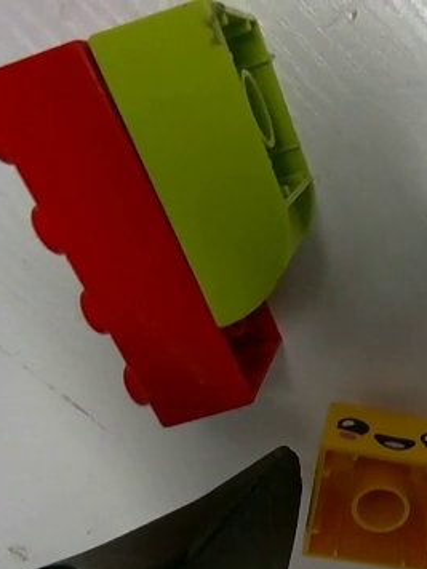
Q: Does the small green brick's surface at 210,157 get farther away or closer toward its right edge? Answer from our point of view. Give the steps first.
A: Normal (right, down, forward): x=-0.22, y=0.30, z=-0.93
Result: closer
